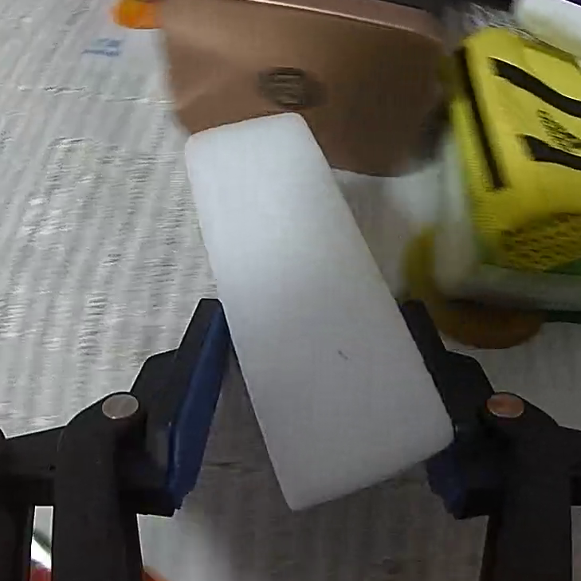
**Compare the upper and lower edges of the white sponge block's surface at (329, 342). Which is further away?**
The upper edge

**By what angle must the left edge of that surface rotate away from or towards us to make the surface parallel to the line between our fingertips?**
Turn it towards us by 11°

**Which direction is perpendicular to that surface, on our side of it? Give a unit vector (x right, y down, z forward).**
(-0.20, -0.36, -0.91)

